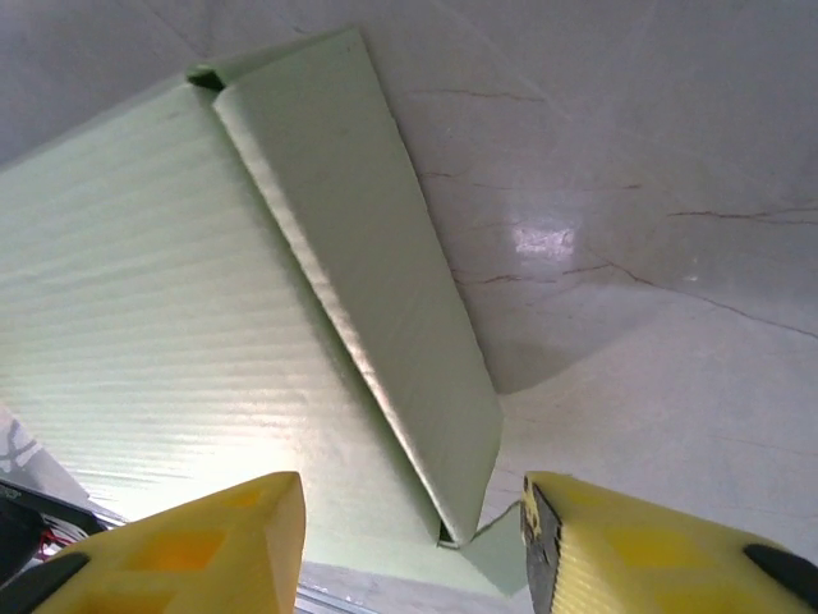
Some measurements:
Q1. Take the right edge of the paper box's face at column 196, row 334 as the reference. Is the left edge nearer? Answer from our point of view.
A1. No

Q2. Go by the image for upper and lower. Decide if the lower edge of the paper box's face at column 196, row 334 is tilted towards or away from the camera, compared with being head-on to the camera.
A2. Away

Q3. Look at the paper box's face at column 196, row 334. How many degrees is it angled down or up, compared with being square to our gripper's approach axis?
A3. 12 degrees down

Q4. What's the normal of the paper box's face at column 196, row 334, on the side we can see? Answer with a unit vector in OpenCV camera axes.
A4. x=-0.33, y=0.58, z=-0.75

